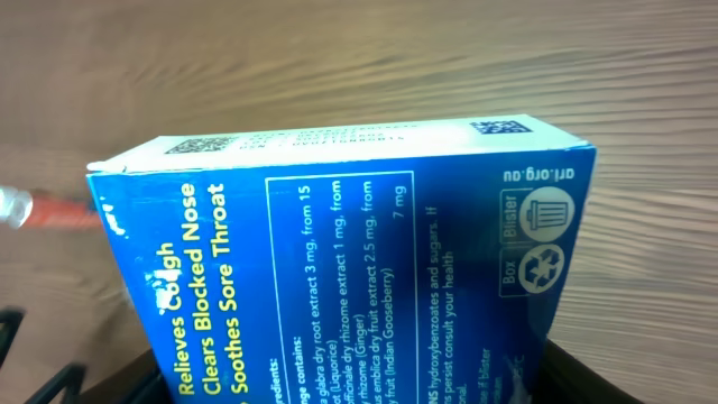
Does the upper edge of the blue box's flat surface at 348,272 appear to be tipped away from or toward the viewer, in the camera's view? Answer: toward
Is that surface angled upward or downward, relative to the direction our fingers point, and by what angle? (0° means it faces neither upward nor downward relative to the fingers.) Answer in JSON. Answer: {"direction": "up", "degrees": 7}
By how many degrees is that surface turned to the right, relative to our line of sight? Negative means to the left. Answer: -2
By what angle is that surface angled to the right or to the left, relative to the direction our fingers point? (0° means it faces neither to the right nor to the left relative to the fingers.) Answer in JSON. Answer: {"direction": "none", "degrees": 0}
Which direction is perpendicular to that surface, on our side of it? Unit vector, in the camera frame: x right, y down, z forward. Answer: [0.00, 0.30, -0.96]
